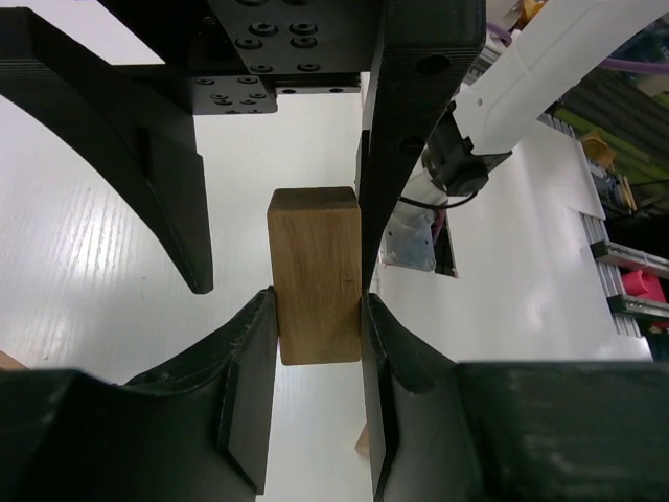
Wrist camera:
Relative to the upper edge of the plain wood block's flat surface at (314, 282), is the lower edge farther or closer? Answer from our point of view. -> farther
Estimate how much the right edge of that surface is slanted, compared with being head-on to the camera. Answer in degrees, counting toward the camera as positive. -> -1
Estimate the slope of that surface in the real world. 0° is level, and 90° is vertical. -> 52 degrees
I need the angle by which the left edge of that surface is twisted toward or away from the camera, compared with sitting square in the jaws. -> 4 degrees toward
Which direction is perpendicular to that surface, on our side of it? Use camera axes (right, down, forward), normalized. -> [0.06, 0.38, -0.92]
